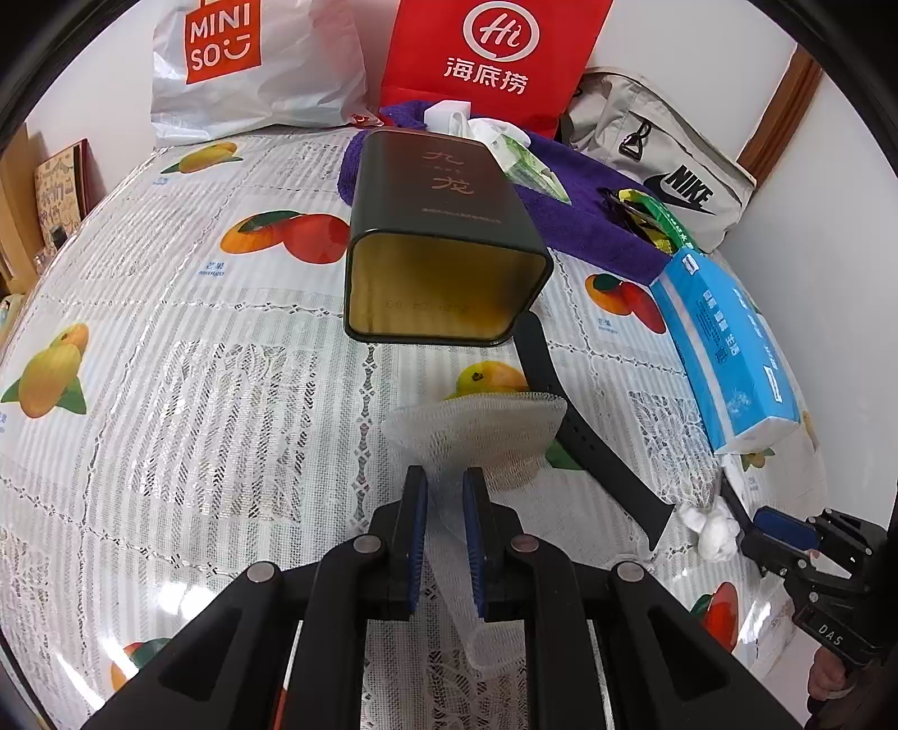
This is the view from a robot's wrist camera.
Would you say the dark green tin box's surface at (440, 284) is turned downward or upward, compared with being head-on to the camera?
Down
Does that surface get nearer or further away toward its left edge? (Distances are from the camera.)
Nearer
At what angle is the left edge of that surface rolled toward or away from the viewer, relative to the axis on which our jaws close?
7° toward
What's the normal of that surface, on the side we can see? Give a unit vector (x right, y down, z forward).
[0.14, 0.84, -0.53]
